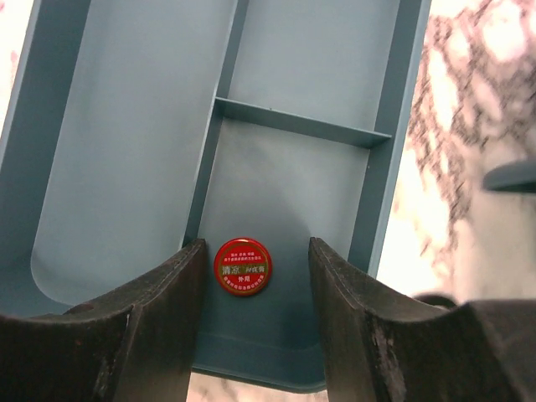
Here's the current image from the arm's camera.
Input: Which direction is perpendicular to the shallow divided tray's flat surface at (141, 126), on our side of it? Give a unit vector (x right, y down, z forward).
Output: [0.01, -0.04, -1.00]
